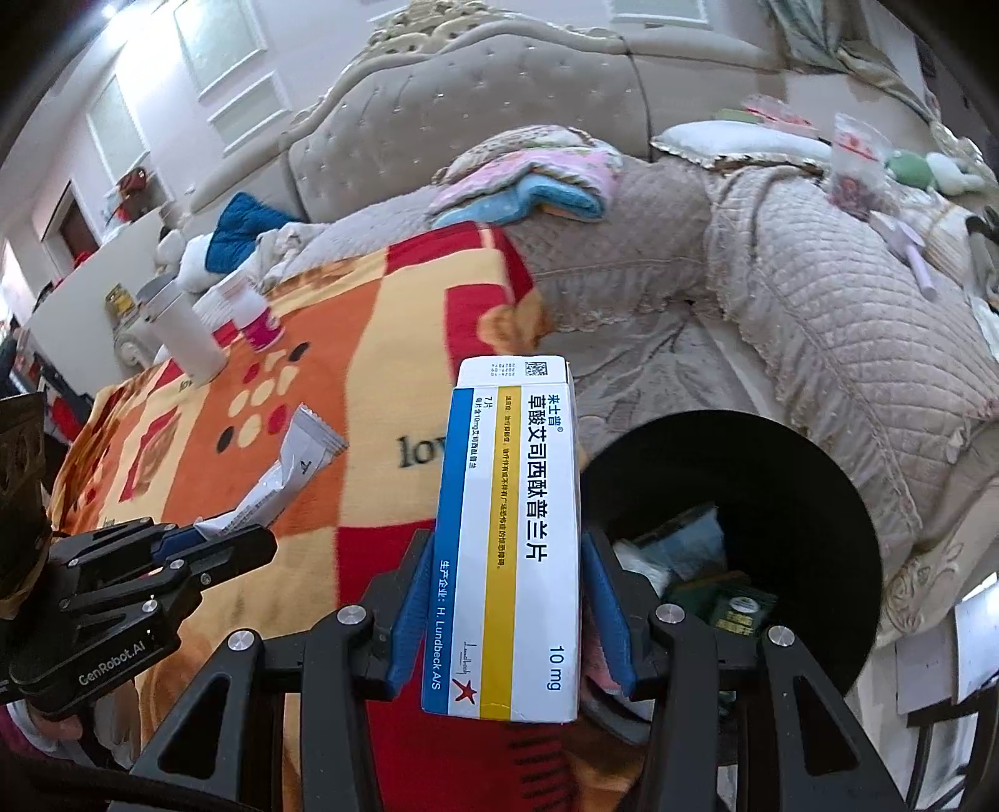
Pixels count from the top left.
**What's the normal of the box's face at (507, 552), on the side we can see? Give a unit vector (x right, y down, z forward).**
x=-0.17, y=-0.58, z=-0.80

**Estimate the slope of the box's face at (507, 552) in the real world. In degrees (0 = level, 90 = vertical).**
9°

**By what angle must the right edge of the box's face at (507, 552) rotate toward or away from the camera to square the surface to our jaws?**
turn it away from the camera by 10°

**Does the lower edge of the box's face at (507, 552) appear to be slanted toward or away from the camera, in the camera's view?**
toward the camera

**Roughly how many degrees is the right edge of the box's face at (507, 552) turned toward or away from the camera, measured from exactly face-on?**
toward the camera by 9°

